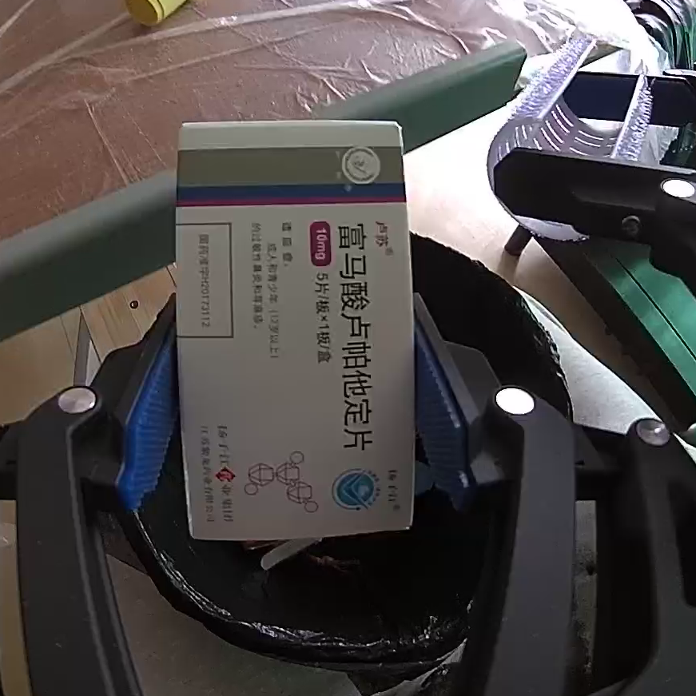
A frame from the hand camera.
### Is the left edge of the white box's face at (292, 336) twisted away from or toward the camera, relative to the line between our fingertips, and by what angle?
3° toward the camera.

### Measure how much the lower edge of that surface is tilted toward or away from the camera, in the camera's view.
6° away from the camera.

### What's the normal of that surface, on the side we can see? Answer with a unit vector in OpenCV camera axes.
(0.17, 0.12, -0.98)

